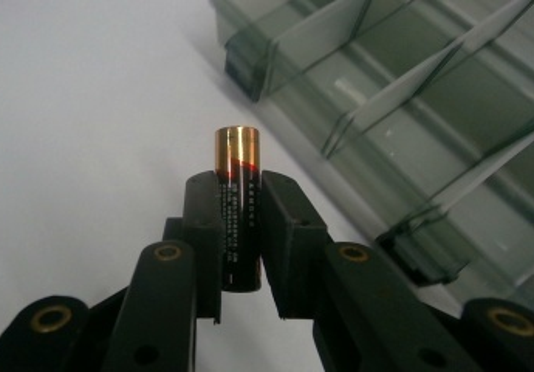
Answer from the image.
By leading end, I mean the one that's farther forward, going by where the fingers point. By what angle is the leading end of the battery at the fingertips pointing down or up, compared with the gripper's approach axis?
Up by 66 degrees
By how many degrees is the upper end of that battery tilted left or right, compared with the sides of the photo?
Left by 3 degrees
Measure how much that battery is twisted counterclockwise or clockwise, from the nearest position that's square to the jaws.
Counterclockwise by 3 degrees
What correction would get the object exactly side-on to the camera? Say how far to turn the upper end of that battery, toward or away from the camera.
Turn it toward the camera by 2 degrees
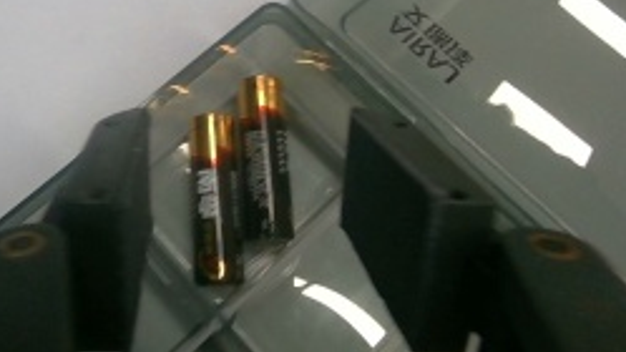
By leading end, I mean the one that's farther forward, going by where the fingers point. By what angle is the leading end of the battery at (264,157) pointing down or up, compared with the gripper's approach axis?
Up by 57 degrees
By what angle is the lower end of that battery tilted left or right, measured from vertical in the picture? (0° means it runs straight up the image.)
Right by 4 degrees
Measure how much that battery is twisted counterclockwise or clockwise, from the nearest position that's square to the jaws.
Counterclockwise by 3 degrees
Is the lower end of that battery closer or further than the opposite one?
Closer
